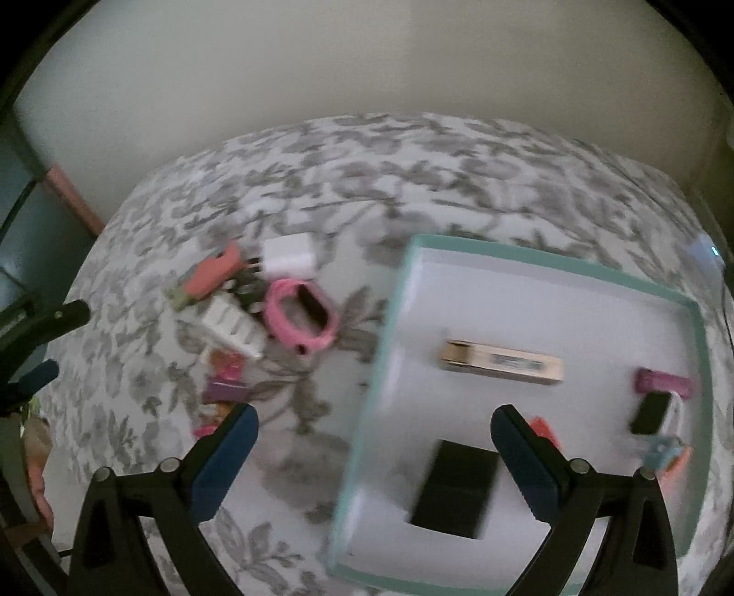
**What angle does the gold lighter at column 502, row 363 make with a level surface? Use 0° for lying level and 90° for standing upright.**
1°

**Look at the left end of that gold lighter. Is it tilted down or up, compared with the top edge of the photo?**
up

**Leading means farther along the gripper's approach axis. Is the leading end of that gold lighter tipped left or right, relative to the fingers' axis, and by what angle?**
70° left

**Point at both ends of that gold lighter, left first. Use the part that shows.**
column 441, row 350 and column 563, row 374

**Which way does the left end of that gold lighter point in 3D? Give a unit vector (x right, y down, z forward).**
x=-0.93, y=-0.16, z=0.32

